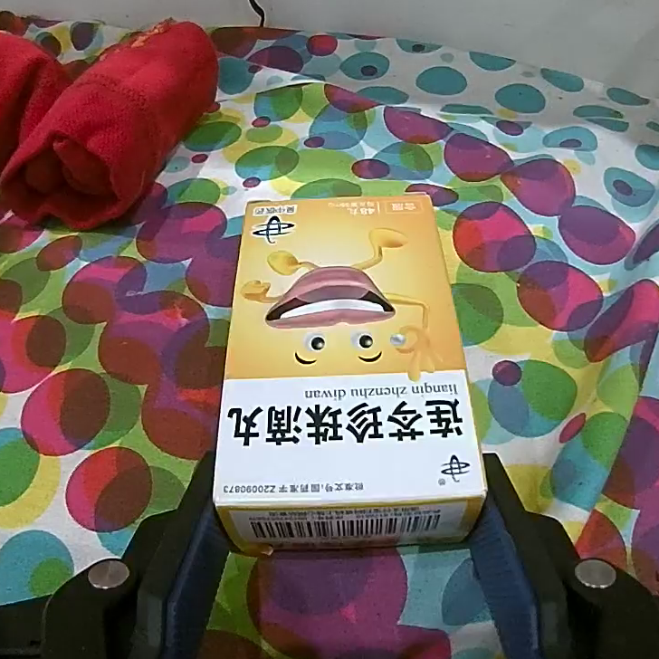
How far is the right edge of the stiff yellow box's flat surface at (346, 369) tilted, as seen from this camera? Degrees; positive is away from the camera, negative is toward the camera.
-2
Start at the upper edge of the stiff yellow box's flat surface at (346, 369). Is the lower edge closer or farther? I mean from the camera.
closer
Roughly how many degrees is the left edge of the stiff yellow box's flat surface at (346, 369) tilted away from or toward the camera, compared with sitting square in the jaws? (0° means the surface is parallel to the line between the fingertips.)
away from the camera by 2°
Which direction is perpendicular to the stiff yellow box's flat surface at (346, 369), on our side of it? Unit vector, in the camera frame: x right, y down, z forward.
(-0.06, -0.61, -0.79)
